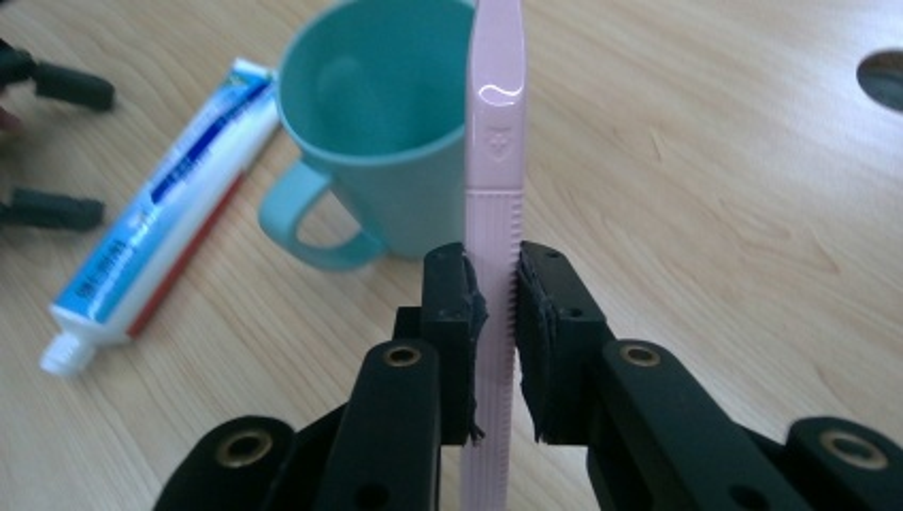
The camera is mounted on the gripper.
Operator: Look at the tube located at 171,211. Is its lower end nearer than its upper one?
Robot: yes
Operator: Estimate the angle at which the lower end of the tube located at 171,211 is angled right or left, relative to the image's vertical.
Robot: 35° left
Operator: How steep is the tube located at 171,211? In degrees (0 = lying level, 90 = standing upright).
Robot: 4°
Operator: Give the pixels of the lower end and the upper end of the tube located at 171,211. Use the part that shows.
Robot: 57,374 and 269,71
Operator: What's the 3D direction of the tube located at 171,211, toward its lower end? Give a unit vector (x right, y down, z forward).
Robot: [-0.31, 0.85, -0.42]
